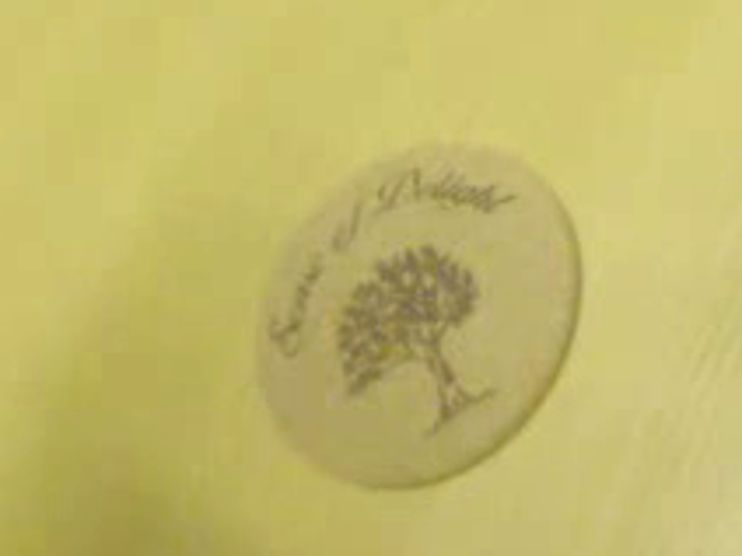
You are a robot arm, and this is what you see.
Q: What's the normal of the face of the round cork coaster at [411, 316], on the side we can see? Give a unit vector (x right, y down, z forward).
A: (-0.53, -0.40, -0.75)
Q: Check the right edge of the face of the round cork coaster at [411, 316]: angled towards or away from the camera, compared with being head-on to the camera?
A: Towards.
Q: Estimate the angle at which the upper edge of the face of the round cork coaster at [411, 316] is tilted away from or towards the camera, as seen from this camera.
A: Away by 25 deg.
